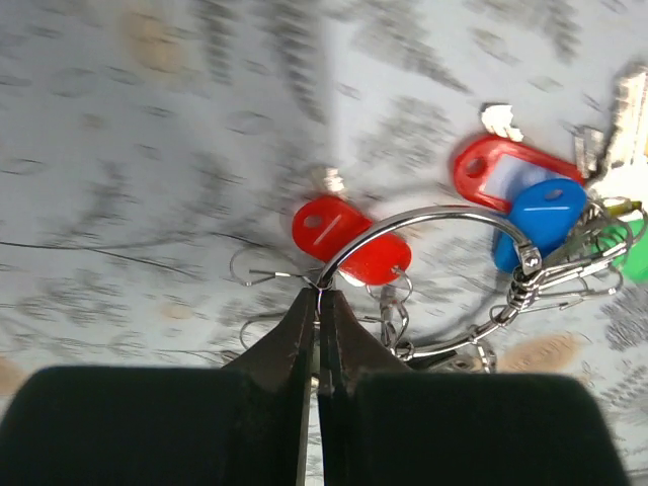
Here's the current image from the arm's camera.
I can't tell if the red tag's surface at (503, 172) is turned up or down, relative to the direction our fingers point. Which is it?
up
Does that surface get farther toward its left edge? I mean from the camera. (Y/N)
N
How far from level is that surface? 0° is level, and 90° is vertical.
6°
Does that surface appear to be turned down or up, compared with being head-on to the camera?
down
